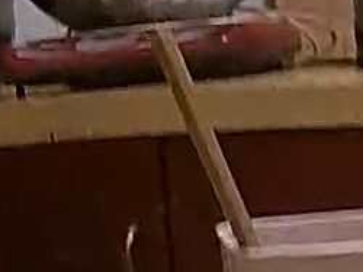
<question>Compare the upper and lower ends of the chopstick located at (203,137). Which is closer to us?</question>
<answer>the upper end</answer>
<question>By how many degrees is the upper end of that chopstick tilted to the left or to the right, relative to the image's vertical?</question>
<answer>23° to the left</answer>
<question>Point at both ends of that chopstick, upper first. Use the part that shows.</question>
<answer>(154,26) and (250,249)</answer>
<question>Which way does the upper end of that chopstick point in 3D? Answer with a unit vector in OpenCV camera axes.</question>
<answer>[-0.38, -0.86, -0.33]</answer>
